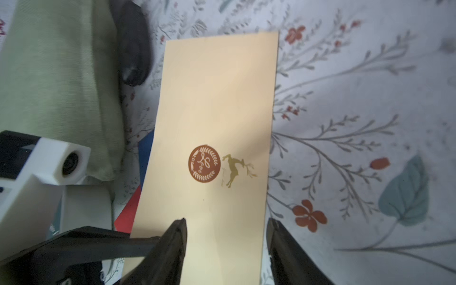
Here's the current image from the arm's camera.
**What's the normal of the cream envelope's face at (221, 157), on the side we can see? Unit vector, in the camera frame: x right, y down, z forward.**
(-0.28, -0.12, -0.95)

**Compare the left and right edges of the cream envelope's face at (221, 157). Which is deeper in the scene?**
Left

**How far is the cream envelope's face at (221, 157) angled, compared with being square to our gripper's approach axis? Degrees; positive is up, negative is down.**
34

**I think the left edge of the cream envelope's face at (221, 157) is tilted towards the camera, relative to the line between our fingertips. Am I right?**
No

